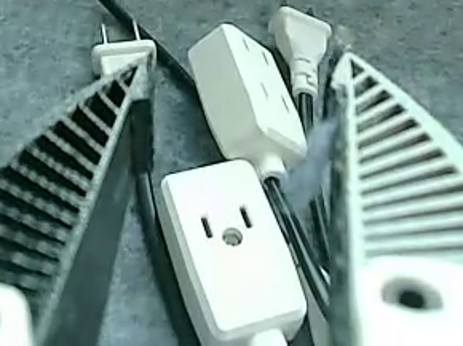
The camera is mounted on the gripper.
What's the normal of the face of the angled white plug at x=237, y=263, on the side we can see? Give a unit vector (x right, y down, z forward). x=0.15, y=-0.58, z=-0.80
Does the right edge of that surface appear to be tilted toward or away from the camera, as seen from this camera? away
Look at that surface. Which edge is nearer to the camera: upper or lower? lower
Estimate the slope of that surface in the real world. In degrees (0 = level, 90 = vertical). 1 degree
